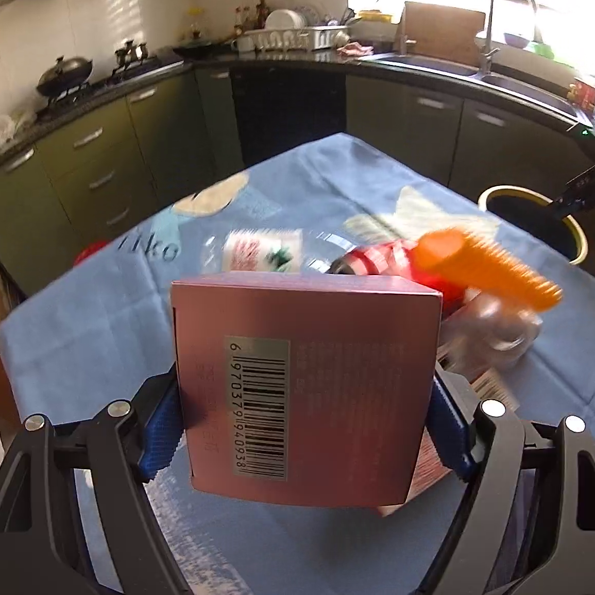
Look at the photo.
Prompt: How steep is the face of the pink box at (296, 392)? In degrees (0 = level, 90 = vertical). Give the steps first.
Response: Normal (right, down, forward): [-0.11, 0.16, -0.98]
Up: [-0.05, -0.62, -0.78]
Result: 48 degrees

